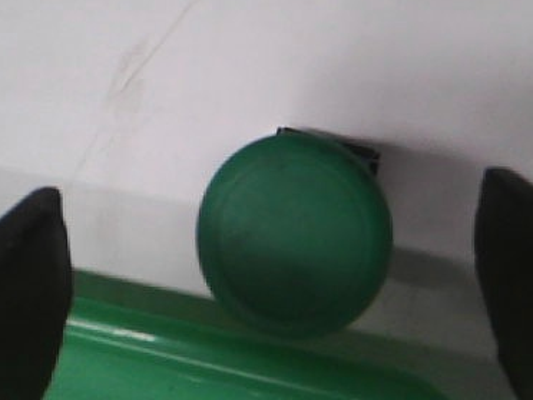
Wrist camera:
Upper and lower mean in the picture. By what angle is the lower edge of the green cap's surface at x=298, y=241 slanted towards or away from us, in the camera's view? 5 degrees away
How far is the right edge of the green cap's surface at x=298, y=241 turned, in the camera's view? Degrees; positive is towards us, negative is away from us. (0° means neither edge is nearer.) 5
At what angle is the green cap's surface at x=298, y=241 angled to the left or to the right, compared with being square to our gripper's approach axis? 7 degrees left
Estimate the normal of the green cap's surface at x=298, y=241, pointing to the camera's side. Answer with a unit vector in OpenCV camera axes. (-0.13, 0.03, -0.99)
